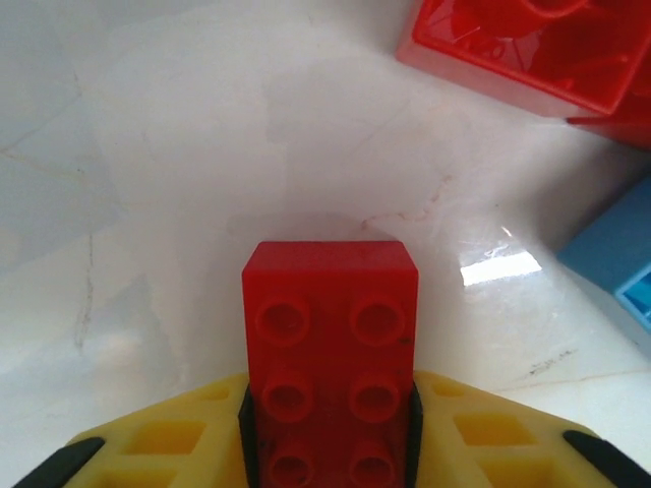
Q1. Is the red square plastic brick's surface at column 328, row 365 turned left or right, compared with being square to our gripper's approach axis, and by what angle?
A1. right by 1 degree

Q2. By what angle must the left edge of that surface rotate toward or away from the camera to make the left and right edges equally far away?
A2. turn it away from the camera by 1 degree

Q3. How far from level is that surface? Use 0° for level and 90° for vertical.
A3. 2 degrees

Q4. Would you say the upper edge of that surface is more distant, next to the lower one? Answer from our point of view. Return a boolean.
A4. false

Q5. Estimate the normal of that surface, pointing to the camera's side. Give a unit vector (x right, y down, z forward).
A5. (0.00, 0.27, -0.96)

